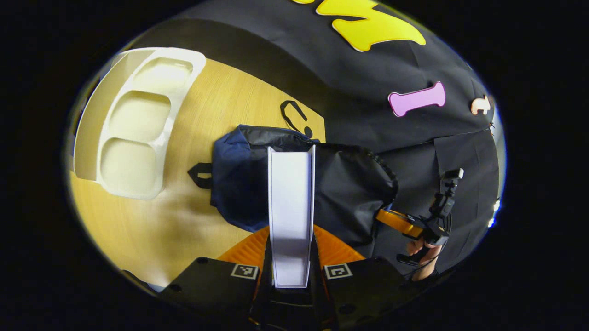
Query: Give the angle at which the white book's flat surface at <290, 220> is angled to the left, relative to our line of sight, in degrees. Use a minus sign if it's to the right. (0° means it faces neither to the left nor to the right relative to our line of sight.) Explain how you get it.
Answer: Normal (right, down, forward): x=0.00, y=-0.03, z=-1.00
Result: 2
